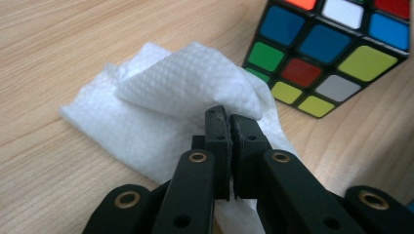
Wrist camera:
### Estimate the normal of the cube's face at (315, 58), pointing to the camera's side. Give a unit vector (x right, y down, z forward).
(-0.39, 0.80, -0.45)

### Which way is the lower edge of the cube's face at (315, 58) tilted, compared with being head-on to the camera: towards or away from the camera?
away from the camera

